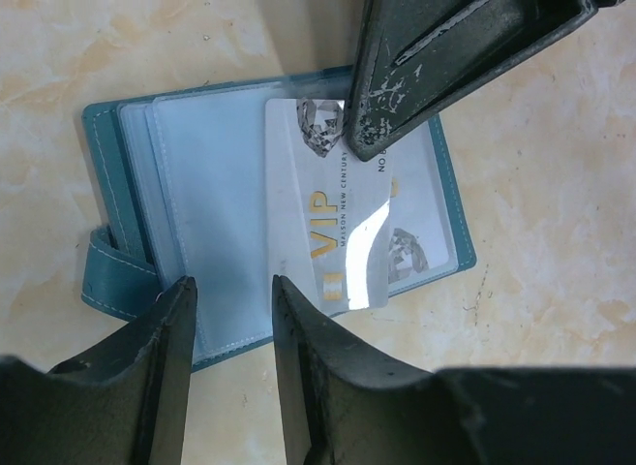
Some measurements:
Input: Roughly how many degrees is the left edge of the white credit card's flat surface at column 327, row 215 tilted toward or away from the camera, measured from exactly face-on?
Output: Toward by 31°
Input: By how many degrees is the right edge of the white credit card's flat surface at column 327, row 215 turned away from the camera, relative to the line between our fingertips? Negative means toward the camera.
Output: 18
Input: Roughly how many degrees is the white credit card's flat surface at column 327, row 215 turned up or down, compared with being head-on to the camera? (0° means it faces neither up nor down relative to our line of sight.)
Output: 0°
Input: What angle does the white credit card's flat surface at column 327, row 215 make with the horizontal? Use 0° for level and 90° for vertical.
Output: 2°
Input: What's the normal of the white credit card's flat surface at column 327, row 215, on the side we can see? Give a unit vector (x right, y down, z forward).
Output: (0.50, 0.03, -0.87)
